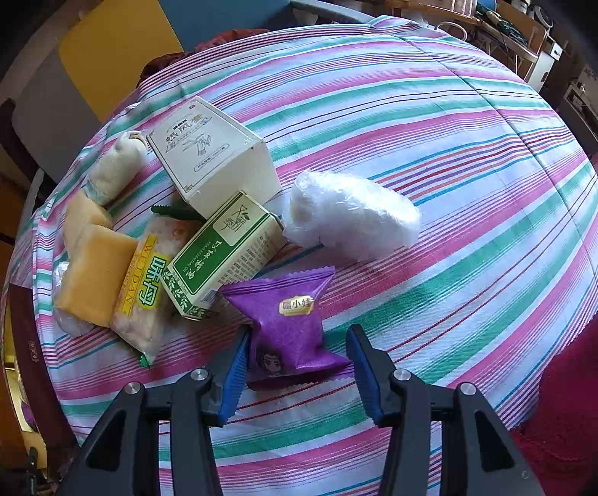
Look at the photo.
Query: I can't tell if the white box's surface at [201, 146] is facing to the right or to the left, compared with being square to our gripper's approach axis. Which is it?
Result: To the left.
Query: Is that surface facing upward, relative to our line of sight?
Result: Yes.
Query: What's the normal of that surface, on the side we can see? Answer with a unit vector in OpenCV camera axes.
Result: [-0.13, -0.33, -0.94]
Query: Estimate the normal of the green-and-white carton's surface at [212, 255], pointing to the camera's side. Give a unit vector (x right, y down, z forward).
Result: [-0.15, -0.32, -0.93]
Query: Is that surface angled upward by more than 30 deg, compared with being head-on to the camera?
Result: No.
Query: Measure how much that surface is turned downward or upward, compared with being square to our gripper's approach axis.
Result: Upward by 29 deg.
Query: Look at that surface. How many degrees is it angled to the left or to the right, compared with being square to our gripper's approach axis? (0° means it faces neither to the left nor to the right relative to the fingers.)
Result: To the left by 10 deg.
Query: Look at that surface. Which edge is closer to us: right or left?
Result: The right edge.
